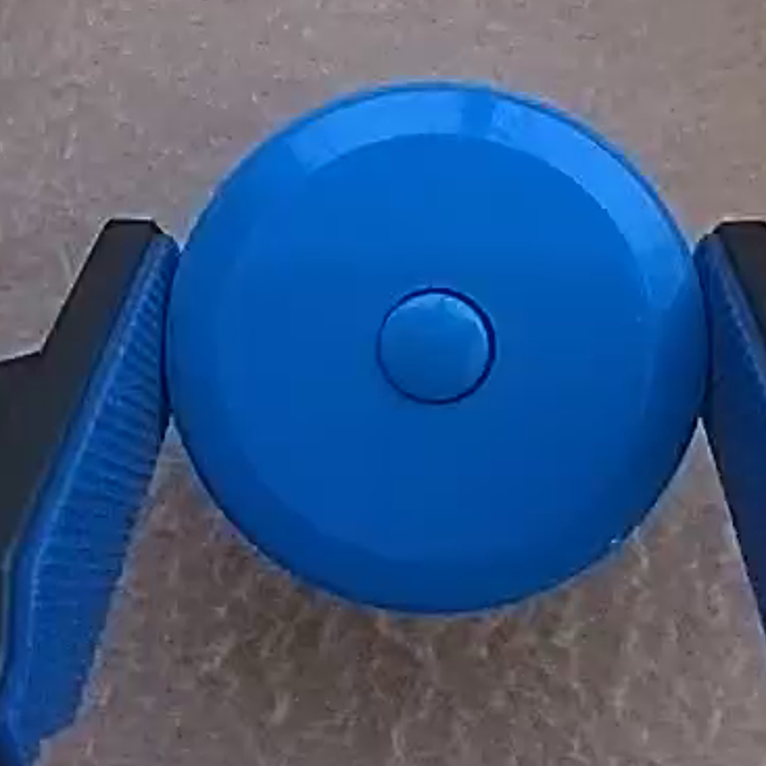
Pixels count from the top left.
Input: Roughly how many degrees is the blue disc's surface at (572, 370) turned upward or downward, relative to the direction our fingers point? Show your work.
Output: Normal (right, down, forward): (-0.08, 0.06, -1.00)
Fingers: (0.03, -0.58, 0.82)
Result: 32° up.
